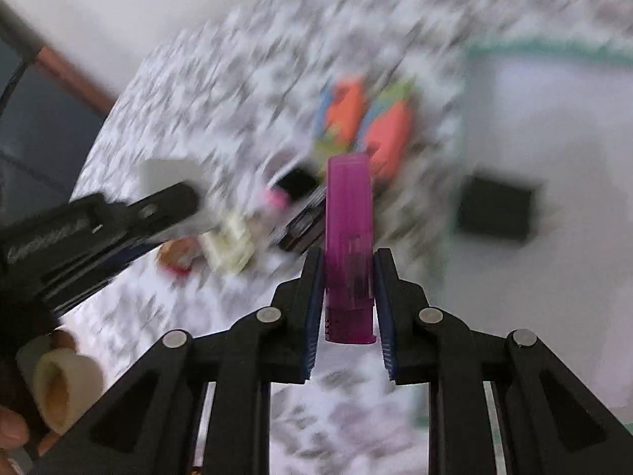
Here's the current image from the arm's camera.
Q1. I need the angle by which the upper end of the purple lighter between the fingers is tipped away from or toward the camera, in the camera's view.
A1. 4 degrees away from the camera.

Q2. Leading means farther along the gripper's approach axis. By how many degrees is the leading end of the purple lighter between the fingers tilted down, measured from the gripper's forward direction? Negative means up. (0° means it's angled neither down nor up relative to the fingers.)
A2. -58

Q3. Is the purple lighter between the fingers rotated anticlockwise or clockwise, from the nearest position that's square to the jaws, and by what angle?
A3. 1 degree clockwise.

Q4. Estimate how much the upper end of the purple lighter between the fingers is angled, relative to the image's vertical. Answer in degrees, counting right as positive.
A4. 1

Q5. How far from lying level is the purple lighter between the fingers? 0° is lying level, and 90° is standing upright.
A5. 9 degrees.

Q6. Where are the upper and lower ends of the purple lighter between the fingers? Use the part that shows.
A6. <350, 153> and <347, 344>

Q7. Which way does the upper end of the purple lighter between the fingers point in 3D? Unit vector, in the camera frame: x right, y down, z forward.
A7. (0.03, -0.99, 0.10)

